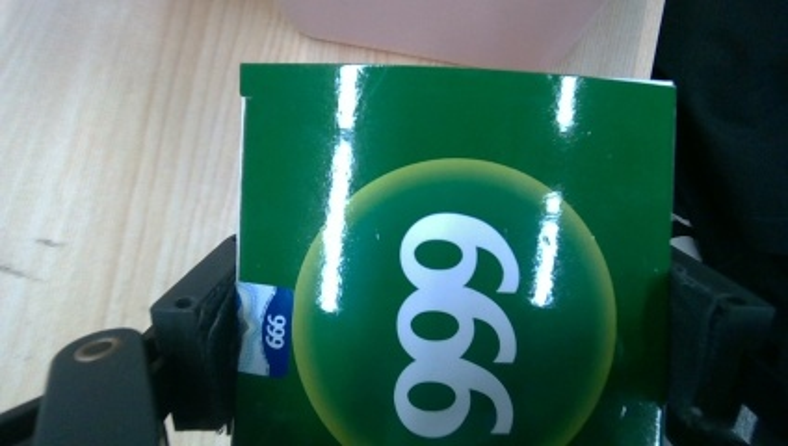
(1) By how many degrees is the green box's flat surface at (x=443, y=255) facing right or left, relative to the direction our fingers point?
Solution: Left by 2°.
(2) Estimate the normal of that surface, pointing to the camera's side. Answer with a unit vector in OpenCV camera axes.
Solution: [-0.03, 0.02, -1.00]
